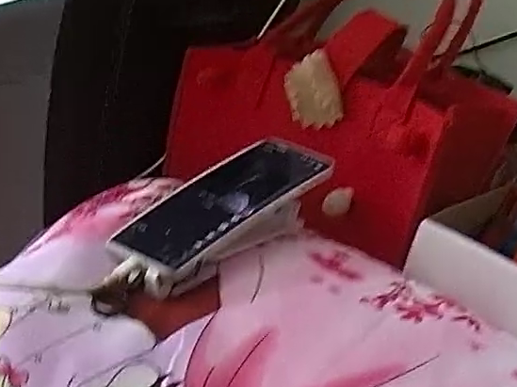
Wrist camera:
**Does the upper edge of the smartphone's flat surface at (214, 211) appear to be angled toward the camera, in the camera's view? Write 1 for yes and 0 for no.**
0

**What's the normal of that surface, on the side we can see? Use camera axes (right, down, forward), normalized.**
(-0.02, -0.83, -0.56)

